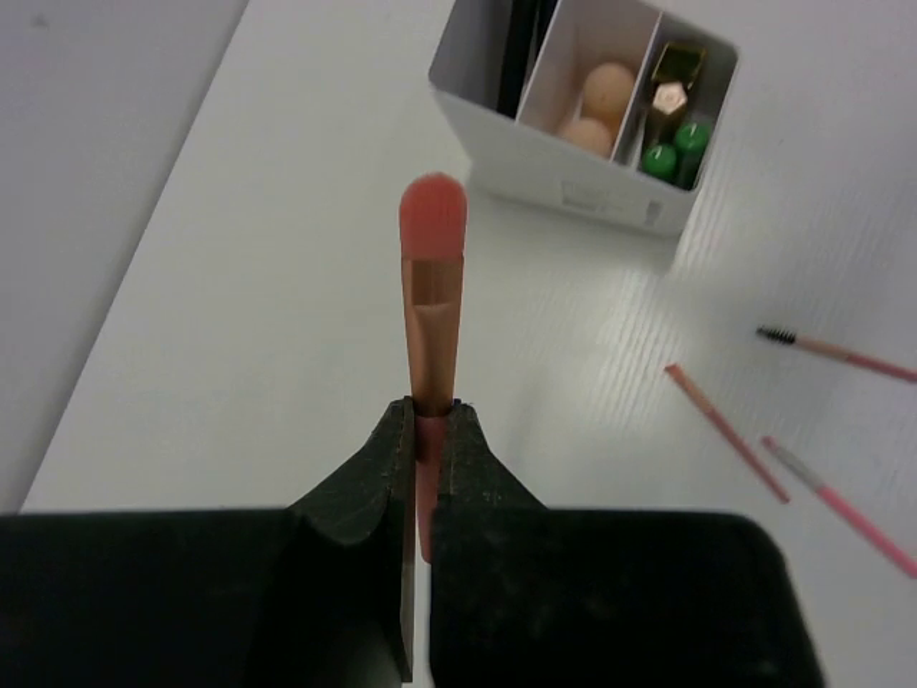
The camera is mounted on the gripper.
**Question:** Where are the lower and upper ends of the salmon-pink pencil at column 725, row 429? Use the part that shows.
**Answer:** column 787, row 502 and column 669, row 364

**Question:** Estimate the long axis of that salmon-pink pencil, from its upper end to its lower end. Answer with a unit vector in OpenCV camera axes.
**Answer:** x=0.57, y=0.77, z=-0.28

